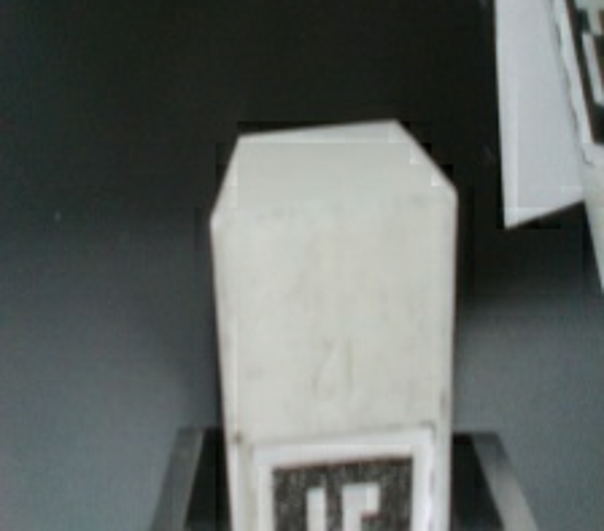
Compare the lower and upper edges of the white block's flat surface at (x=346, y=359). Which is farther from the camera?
Lower
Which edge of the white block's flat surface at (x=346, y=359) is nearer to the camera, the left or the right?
Left
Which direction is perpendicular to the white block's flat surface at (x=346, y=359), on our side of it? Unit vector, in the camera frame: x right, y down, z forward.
(0.08, 0.33, -0.94)
